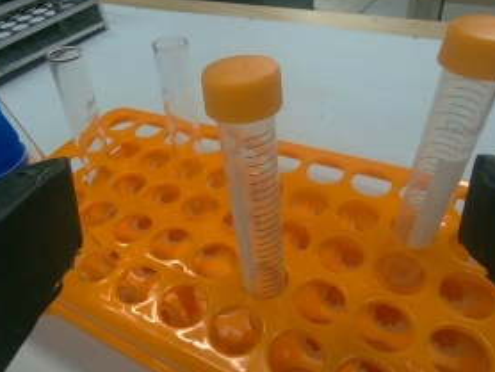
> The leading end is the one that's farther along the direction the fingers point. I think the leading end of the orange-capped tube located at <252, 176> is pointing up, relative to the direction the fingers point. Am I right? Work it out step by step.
Ends: lower <265, 298>; upper <239, 56>
Axis, upper to lower (right, down, forward): (0.09, 0.77, 0.64)
Fingers: (-0.02, -0.34, 0.94)
Result: No.
